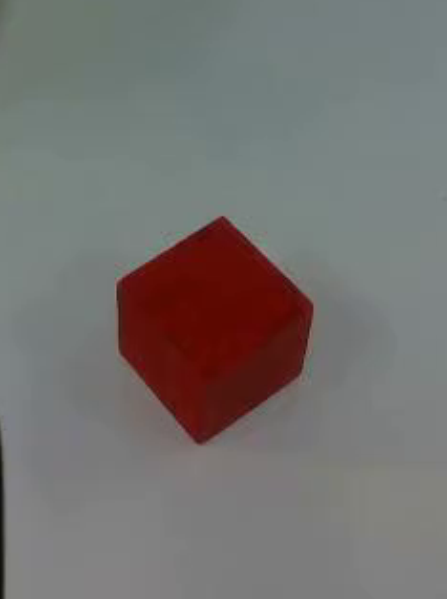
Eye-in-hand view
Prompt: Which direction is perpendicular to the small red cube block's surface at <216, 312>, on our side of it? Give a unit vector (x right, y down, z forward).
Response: (-0.04, -0.49, -0.87)

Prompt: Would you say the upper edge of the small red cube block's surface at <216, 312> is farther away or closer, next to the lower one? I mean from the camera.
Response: farther away

